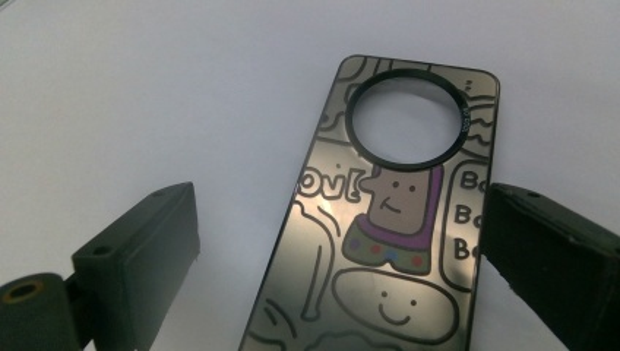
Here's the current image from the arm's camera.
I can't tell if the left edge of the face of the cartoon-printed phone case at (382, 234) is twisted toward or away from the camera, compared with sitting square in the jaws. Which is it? away
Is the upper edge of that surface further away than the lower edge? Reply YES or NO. YES
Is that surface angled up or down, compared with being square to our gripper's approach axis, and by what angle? 42 degrees up
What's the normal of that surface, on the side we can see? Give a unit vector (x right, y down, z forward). x=-0.15, y=-0.40, z=-0.90
